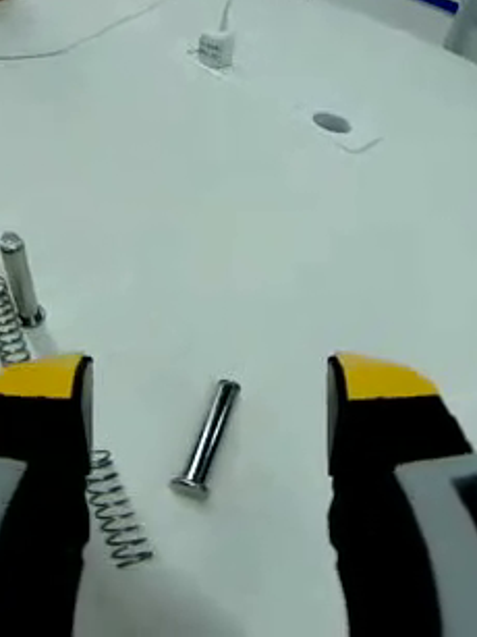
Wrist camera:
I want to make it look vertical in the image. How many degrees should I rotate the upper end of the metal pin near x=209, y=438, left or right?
Turn it left by 20°
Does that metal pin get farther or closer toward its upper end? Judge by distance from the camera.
Farther
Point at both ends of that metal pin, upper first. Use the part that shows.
x=229, y=380 and x=187, y=495
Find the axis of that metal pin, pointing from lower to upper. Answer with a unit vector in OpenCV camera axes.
[0.24, -0.71, 0.66]
